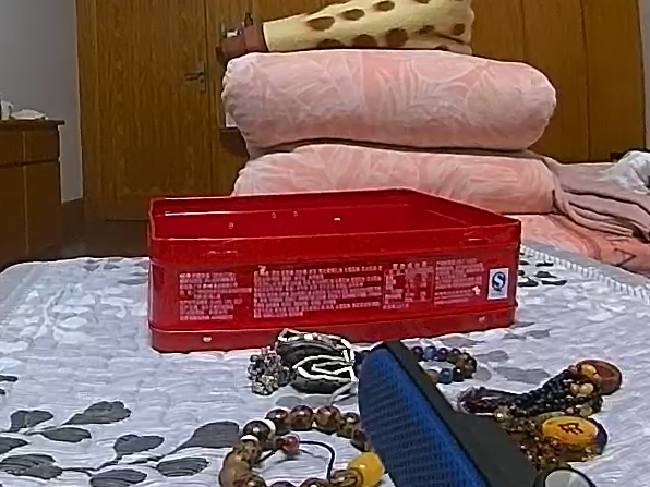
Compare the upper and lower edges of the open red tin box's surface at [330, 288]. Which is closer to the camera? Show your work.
Normal (right, down, forward): x=0.25, y=0.16, z=-0.95
Result: upper
